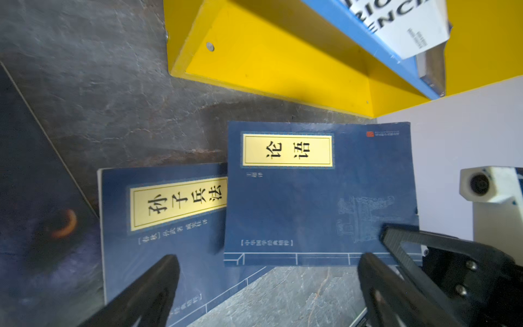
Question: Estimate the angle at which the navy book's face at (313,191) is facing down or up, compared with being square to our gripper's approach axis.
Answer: Up by 35 degrees

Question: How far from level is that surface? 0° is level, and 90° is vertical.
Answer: 36 degrees

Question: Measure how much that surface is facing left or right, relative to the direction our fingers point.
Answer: Right by 2 degrees

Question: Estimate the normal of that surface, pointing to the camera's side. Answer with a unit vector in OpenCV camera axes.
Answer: [0.03, -0.14, -0.99]

